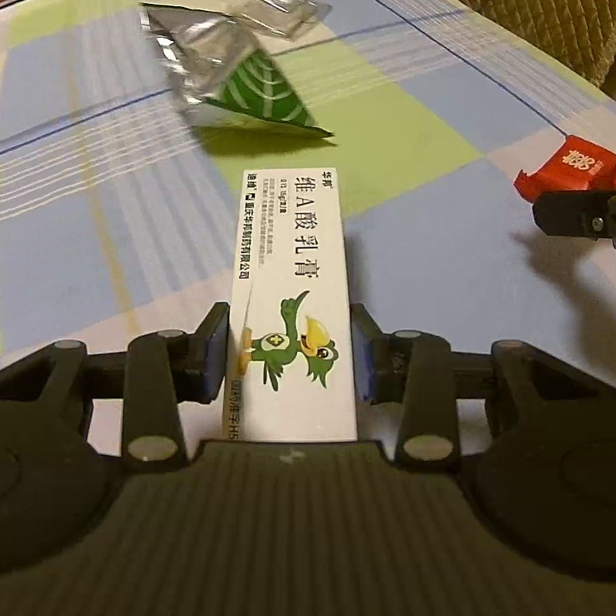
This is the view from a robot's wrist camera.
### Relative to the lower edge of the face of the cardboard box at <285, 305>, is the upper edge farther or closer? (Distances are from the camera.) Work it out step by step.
Normal (right, down, forward): (-0.01, -0.49, -0.87)
Result: Farther

